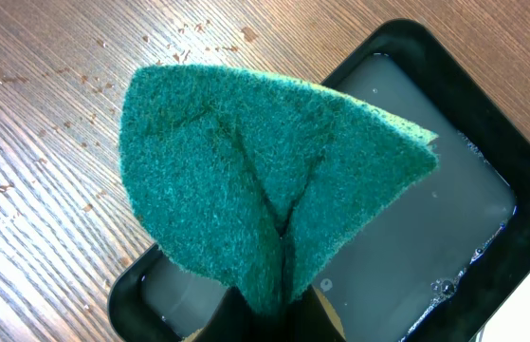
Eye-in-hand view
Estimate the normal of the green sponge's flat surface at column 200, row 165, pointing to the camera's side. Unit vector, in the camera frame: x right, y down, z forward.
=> [-0.18, 0.14, -0.97]
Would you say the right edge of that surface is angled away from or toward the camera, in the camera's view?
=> toward the camera
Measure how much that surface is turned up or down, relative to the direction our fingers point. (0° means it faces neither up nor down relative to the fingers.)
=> up by 18 degrees
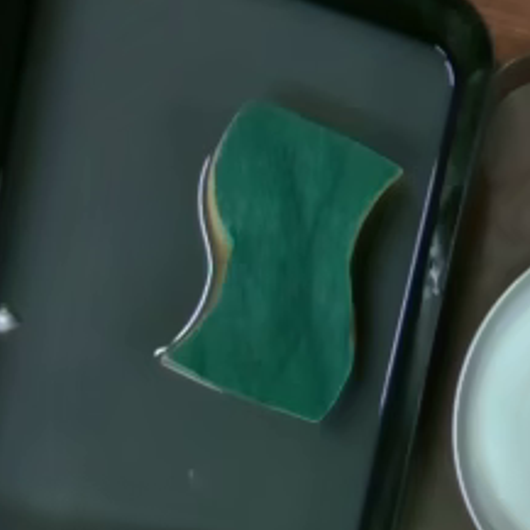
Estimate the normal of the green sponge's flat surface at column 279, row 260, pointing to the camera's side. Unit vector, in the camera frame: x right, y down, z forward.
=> [0.05, -0.10, -0.99]
